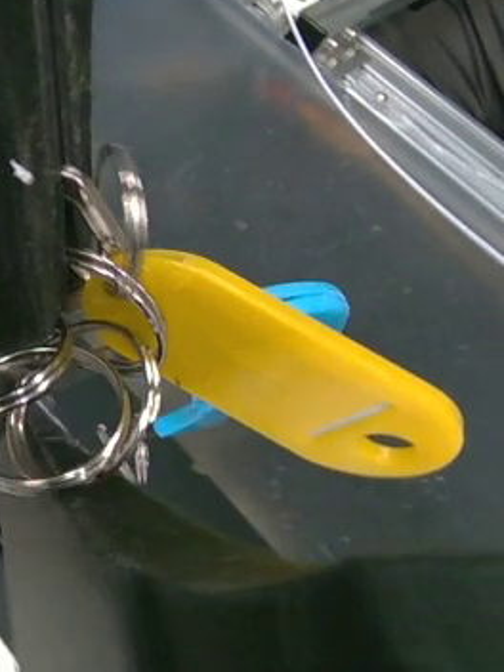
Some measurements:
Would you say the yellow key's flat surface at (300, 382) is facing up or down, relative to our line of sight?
down
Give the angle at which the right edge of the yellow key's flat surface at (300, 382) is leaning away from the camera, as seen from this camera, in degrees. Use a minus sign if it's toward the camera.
-10
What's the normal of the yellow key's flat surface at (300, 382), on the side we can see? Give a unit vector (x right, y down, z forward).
(-0.15, 0.68, -0.71)
